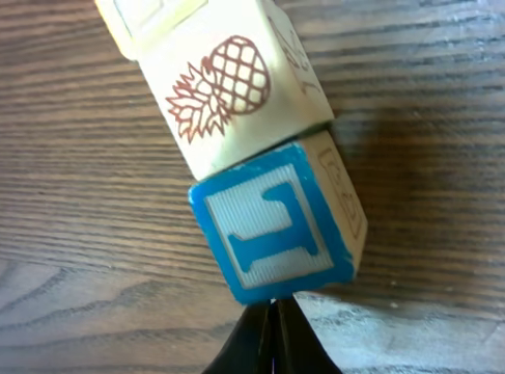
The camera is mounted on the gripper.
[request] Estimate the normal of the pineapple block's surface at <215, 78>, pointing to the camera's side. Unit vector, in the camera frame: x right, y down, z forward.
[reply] (-0.30, 0.20, -0.93)
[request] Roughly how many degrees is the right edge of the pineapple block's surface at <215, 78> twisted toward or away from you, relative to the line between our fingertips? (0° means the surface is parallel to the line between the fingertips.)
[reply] 14 degrees toward me
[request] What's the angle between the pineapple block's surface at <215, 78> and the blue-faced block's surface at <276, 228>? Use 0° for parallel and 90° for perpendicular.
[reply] 3 degrees
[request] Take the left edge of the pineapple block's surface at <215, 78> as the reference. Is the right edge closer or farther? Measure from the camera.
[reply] closer
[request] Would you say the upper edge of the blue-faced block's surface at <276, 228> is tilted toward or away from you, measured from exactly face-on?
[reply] toward me
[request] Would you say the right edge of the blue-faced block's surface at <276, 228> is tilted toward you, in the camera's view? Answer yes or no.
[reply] yes
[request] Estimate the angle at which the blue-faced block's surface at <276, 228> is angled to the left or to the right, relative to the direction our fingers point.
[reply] 14 degrees to the left
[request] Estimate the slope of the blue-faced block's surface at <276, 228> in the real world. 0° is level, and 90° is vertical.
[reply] 5 degrees
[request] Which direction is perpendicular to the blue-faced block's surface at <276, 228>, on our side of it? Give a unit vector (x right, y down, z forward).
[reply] (-0.30, 0.25, -0.92)
